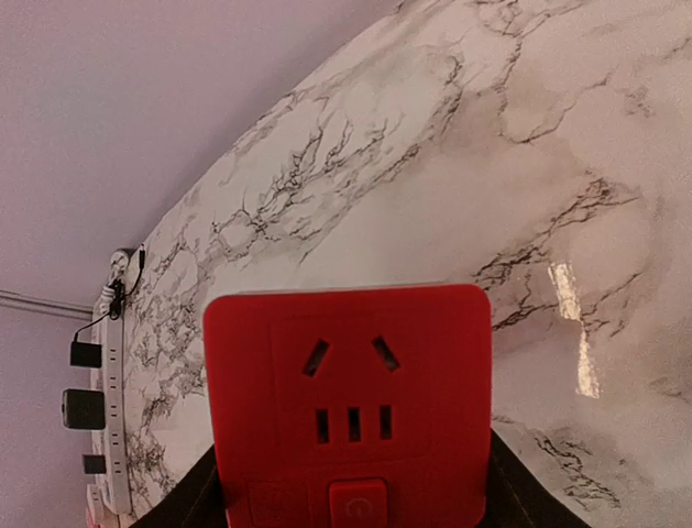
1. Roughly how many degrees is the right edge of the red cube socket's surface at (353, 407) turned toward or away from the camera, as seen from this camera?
4 degrees away
